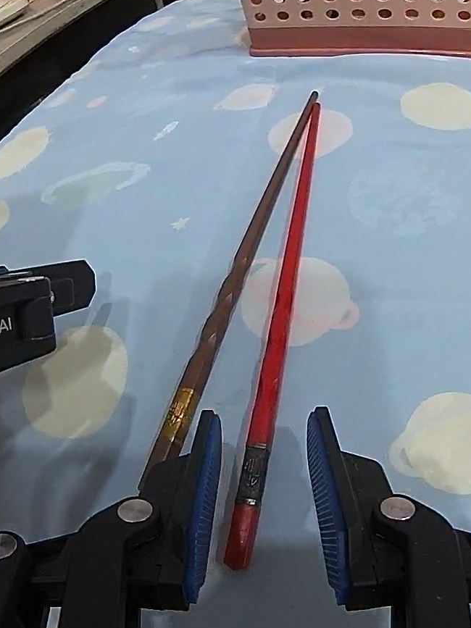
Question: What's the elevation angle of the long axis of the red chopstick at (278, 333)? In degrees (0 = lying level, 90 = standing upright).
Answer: 1°

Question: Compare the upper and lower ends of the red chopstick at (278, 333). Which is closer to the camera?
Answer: lower

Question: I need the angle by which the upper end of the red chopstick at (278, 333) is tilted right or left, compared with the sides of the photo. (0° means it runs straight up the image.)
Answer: right by 10°

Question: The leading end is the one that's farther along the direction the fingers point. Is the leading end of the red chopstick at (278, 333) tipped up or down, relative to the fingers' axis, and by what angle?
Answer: up by 42°

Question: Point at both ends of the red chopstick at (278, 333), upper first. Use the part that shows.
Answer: (318, 95) and (234, 570)

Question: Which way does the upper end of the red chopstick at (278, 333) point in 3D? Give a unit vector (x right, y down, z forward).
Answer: (0.20, -0.82, 0.53)

